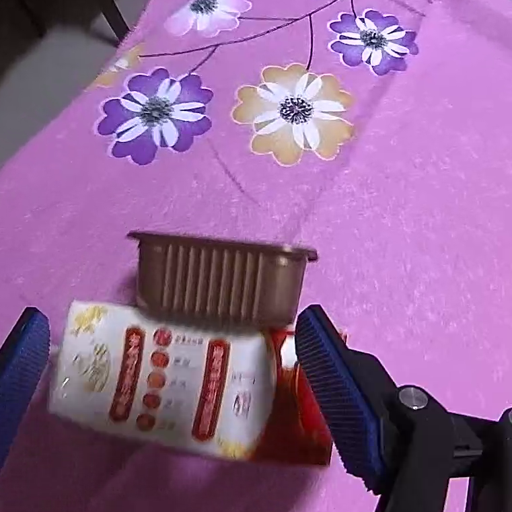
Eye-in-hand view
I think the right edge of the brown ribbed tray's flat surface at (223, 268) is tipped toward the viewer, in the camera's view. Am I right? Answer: yes
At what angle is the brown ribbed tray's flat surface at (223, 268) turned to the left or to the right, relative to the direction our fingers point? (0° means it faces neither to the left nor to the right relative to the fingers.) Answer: left by 20°
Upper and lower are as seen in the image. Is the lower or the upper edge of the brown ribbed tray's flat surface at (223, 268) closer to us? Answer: upper
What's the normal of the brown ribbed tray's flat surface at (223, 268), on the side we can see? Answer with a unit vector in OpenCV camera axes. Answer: [-0.13, 0.12, -0.98]
